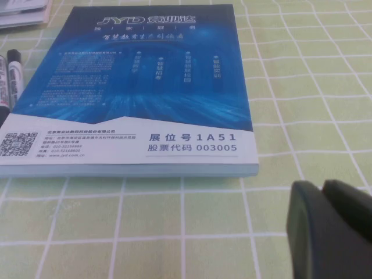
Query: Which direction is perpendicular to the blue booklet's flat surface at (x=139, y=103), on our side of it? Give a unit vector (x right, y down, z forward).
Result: [-0.04, -0.72, -0.69]
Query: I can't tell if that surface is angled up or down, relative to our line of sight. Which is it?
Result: Up.
